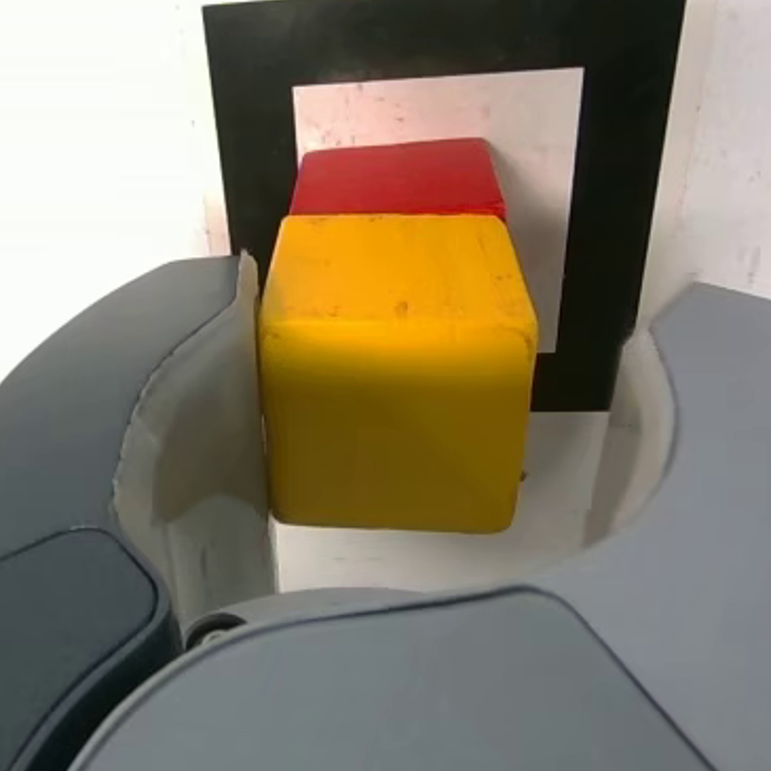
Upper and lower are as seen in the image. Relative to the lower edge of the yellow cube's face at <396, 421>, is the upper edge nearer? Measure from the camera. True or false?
true

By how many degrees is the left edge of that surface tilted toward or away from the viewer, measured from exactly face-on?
0 degrees

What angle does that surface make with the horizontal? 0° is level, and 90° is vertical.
6 degrees

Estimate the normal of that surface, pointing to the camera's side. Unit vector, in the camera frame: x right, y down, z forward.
x=-0.02, y=0.47, z=-0.88

